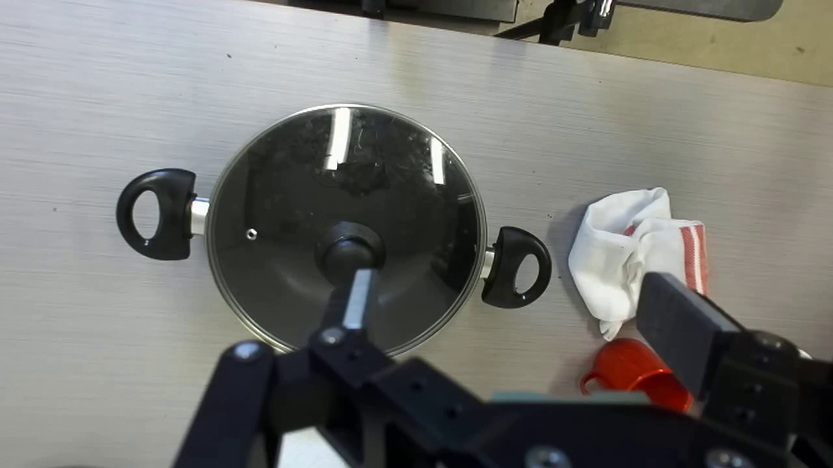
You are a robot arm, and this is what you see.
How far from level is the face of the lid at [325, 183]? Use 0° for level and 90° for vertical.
7°
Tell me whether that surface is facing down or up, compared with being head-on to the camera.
down
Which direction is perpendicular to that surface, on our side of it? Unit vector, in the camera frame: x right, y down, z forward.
x=0.00, y=0.27, z=-0.96
